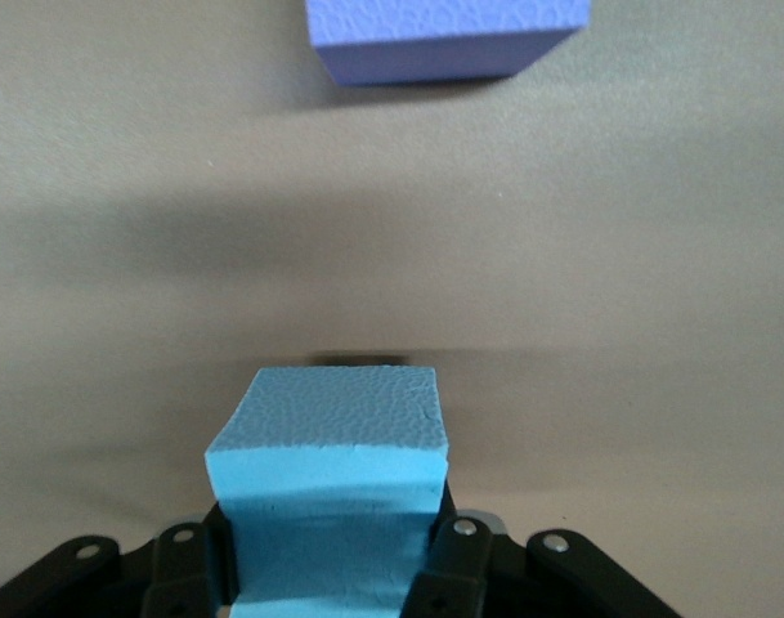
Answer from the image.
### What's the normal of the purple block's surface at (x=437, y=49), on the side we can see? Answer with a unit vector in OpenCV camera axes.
(0.04, 0.96, 0.27)

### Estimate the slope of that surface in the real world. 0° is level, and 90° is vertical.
90°

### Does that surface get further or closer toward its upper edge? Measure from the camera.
Closer

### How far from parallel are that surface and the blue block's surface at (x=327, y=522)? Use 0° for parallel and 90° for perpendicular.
90°

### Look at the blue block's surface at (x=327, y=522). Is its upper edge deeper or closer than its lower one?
Closer

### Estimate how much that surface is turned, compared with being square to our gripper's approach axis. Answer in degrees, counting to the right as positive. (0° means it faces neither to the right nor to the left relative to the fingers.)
0

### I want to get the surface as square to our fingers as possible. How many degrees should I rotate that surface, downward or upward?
Turn it upward by 10°

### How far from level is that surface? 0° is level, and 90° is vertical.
3°

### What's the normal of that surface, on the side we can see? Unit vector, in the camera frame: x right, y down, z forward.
(0.04, 0.27, -0.96)

